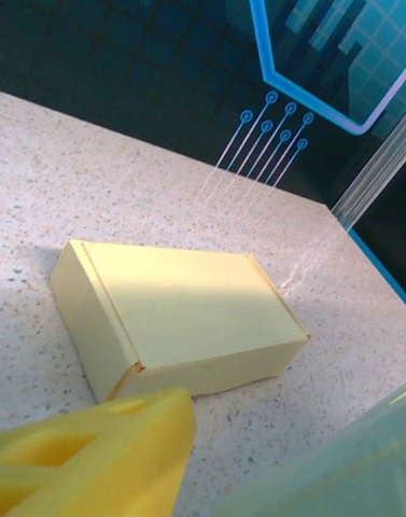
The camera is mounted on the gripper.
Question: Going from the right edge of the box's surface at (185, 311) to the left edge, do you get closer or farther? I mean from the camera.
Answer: Closer.

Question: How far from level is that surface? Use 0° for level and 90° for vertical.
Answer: 1 degree.

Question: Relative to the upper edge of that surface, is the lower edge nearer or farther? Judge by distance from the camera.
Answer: Nearer.

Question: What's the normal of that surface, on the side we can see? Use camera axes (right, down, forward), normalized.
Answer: (0.45, -0.72, -0.53)

